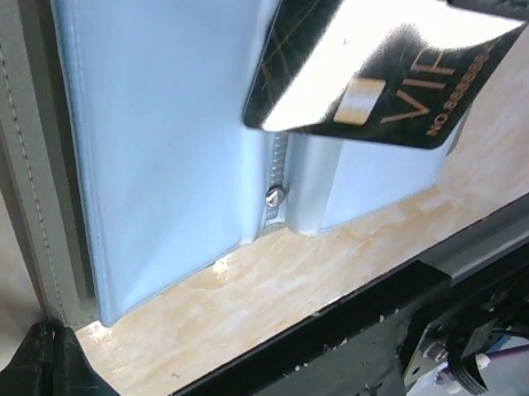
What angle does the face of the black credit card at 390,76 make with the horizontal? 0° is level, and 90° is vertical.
26 degrees
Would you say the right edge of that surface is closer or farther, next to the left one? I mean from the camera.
farther
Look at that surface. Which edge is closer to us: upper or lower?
upper
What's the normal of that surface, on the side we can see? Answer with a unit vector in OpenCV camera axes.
x=0.29, y=0.58, z=-0.76
